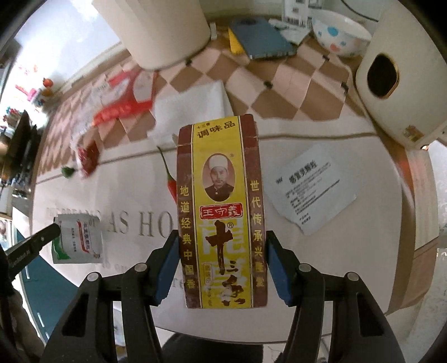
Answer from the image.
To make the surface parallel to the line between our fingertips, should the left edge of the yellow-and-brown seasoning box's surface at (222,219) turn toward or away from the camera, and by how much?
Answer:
Turn it 8 degrees toward the camera
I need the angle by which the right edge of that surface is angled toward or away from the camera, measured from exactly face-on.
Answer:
7 degrees toward
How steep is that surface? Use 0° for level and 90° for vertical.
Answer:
5 degrees
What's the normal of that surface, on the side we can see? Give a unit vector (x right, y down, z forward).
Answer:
x=-0.12, y=-0.20, z=-0.97
